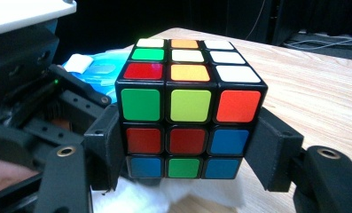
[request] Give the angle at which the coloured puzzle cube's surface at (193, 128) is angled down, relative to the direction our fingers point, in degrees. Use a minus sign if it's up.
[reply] 13
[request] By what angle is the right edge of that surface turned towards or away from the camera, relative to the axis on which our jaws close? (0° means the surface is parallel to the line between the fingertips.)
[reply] Towards by 1 deg.
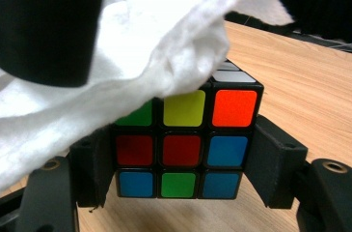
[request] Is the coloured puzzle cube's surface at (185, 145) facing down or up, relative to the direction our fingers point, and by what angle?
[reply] Down by 5 deg.
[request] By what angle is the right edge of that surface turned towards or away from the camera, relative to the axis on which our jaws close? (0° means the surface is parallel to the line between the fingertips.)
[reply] 0 deg.
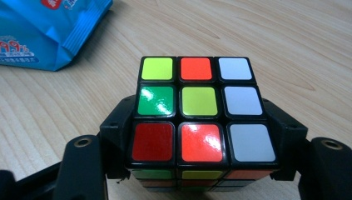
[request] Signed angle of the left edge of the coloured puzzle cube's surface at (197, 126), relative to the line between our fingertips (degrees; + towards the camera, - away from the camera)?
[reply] -2
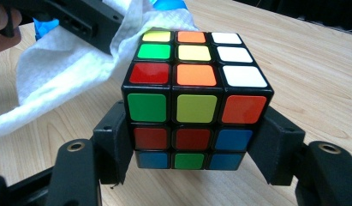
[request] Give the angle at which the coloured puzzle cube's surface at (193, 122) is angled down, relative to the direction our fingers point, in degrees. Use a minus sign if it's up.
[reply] 21
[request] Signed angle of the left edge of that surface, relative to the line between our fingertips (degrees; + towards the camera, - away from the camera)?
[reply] 0
